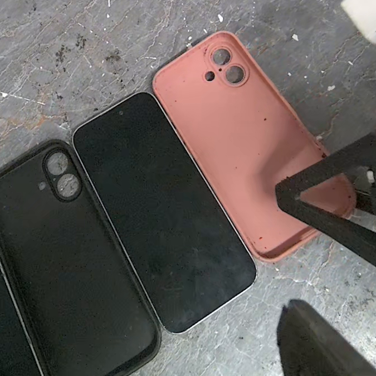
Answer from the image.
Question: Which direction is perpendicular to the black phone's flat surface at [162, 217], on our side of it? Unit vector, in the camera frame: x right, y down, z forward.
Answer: [0.08, -0.20, -0.98]

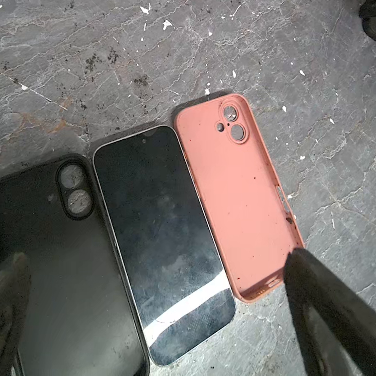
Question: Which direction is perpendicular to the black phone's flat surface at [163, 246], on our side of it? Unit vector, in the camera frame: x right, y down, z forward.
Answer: [0.38, -0.05, -0.92]

